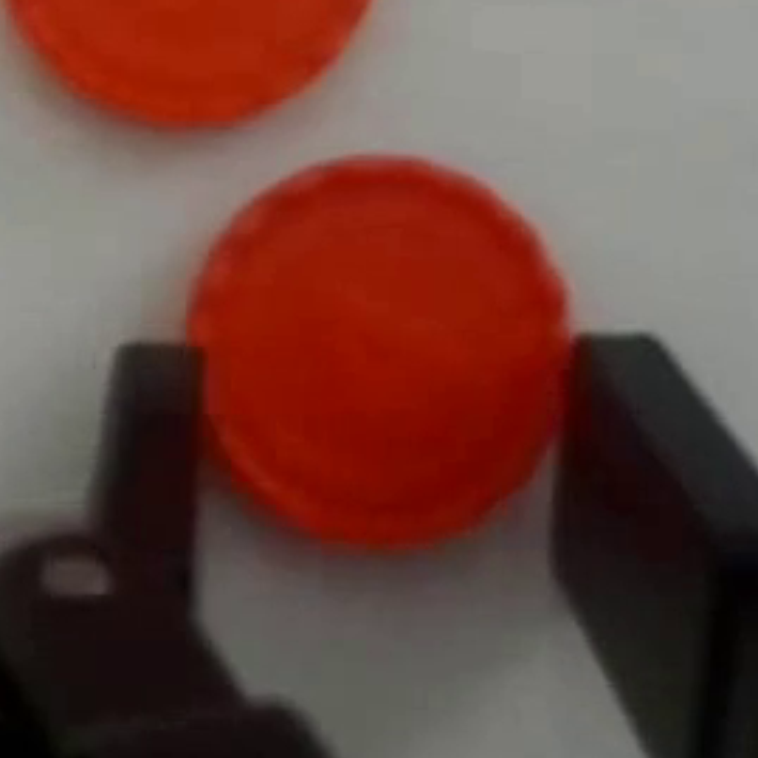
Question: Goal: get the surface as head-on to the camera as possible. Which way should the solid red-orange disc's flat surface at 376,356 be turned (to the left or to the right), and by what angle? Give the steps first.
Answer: Normal (right, down, forward): [0.20, 0.02, -0.98]
Result: Turn it to the left by 11 degrees

